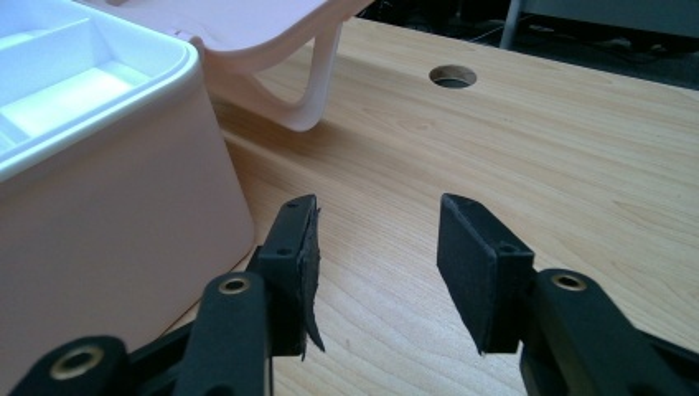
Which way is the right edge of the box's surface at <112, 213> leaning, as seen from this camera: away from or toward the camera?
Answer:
Away.
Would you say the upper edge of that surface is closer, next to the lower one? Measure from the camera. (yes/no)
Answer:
Yes.
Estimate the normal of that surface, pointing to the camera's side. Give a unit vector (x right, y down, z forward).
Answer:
x=0.81, y=0.43, z=-0.39
